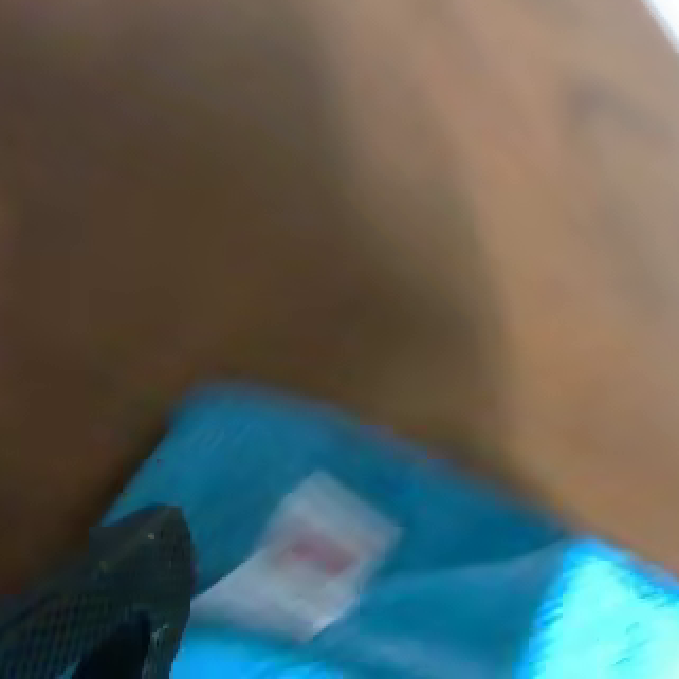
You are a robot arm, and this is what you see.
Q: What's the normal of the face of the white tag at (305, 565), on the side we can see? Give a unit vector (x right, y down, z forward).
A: x=0.59, y=-0.06, z=-0.81
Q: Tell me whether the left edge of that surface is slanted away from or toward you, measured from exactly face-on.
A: Toward.
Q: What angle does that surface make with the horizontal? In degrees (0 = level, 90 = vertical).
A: 2°.
